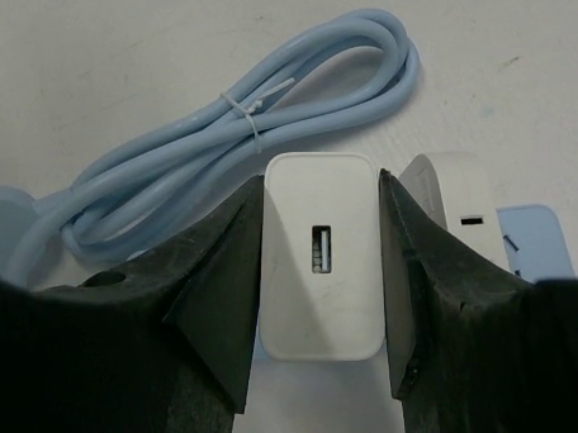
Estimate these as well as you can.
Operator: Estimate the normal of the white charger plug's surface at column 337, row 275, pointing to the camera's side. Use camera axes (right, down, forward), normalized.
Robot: [-0.03, -0.18, -0.98]
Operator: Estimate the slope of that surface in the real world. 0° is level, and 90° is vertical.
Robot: 2°
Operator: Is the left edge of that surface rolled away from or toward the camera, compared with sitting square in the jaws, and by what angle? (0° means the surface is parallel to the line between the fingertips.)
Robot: 4° toward the camera
